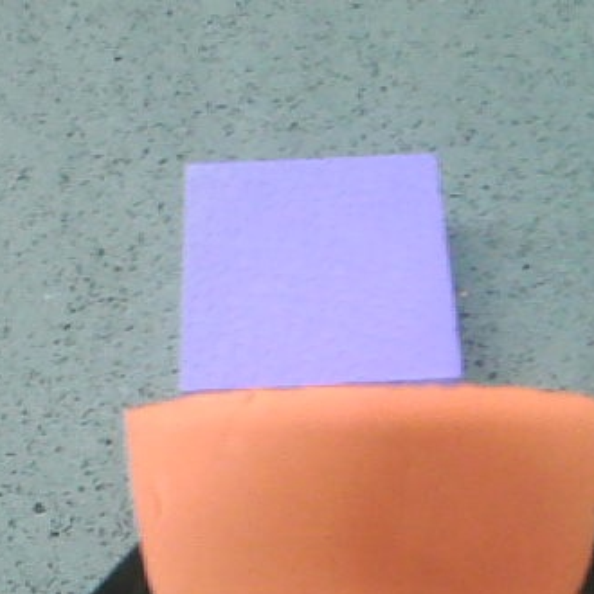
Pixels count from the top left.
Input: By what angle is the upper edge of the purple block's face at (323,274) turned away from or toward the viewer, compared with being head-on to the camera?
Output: away by 34°
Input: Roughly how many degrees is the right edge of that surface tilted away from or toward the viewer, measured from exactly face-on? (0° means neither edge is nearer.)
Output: toward by 5°
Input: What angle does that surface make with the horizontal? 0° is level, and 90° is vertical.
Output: 1°
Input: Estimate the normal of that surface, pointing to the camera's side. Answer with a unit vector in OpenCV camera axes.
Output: x=-0.10, y=-0.53, z=-0.84
